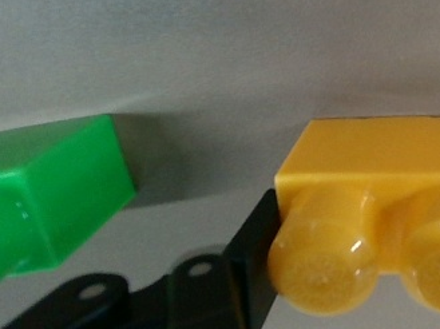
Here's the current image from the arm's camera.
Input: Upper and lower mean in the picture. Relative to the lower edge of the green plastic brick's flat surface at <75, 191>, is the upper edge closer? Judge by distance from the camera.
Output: no
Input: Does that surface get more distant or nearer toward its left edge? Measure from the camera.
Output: nearer
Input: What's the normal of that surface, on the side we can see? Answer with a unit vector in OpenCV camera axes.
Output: x=0.86, y=-0.14, z=-0.48
